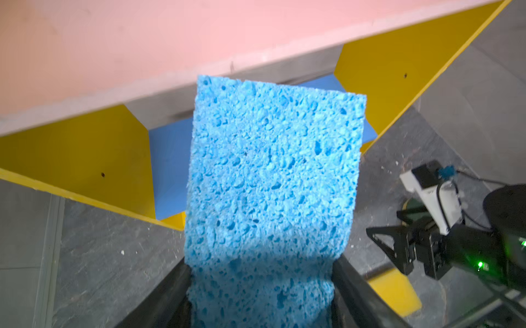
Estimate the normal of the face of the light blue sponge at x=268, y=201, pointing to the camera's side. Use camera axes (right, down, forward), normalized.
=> (0.06, 0.05, -1.00)
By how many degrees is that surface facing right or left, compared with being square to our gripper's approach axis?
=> Right by 3°
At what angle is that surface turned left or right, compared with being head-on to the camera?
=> Right by 5°
